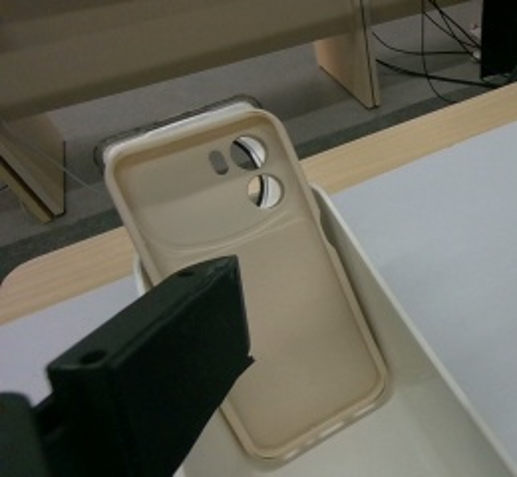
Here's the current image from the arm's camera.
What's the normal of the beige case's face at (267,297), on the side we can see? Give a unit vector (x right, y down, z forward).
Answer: x=0.00, y=0.04, z=-1.00
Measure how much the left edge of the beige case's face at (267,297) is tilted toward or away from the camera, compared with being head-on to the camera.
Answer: 1° toward the camera
